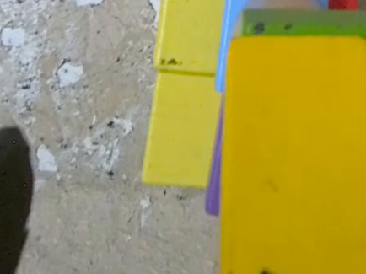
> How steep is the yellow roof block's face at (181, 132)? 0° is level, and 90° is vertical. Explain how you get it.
Normal (right, down, forward): x=-0.09, y=0.34, z=-0.93
Up: x=-0.05, y=0.36, z=-0.93
Result: 2 degrees
